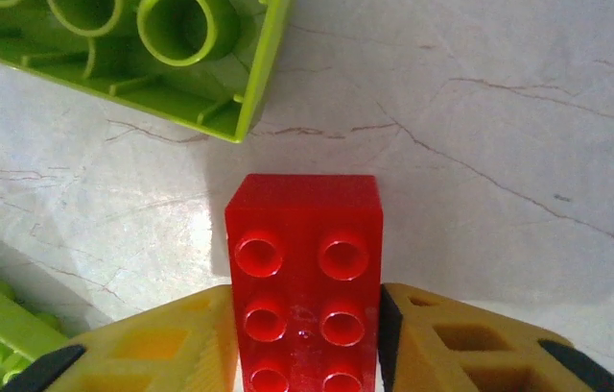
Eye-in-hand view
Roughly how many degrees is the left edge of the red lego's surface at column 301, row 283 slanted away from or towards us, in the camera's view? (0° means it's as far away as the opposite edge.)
4 degrees away
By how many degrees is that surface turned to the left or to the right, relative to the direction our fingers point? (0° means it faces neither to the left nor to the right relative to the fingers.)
3 degrees left
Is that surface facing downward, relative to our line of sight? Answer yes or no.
Yes
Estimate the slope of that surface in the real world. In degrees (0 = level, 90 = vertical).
3 degrees
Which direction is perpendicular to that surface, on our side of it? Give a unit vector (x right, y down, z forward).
(-0.04, 0.38, -0.92)
